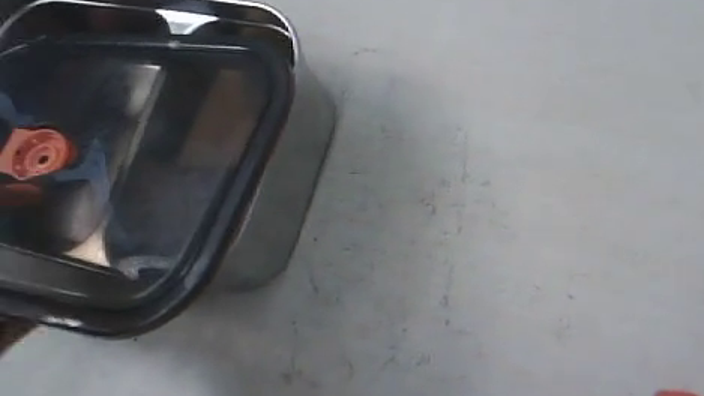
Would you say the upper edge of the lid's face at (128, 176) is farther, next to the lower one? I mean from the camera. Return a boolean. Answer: true
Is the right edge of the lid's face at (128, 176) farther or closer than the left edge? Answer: closer
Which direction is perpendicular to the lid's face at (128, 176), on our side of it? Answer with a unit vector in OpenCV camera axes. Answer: x=-0.39, y=-0.38, z=-0.84
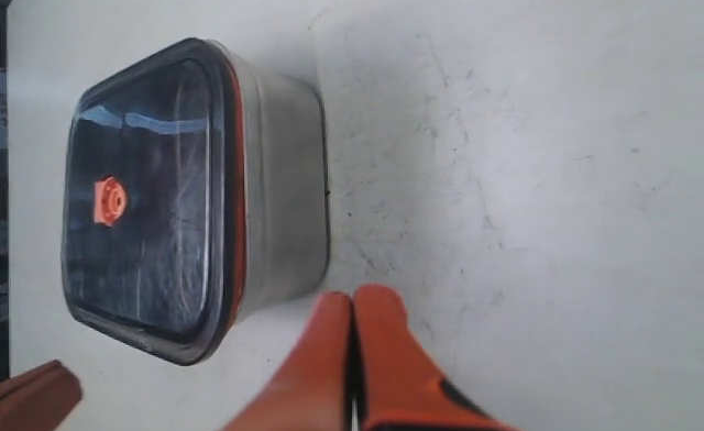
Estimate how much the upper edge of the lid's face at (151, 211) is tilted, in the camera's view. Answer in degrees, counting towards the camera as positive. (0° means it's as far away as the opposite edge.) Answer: -4
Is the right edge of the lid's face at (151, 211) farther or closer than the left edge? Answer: closer
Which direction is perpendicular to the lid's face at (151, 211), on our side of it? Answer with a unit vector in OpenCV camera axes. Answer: x=-0.68, y=-0.02, z=-0.73
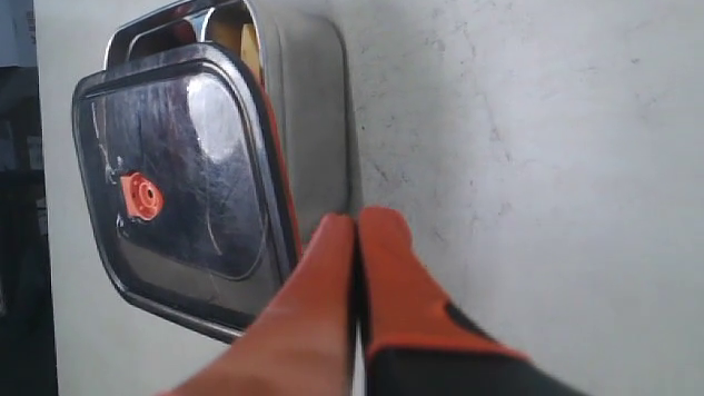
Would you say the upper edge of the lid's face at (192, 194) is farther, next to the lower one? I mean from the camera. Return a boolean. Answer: false
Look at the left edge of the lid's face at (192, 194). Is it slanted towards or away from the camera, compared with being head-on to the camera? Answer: away from the camera
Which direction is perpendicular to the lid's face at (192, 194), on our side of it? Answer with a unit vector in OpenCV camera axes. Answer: x=-0.67, y=0.23, z=-0.71
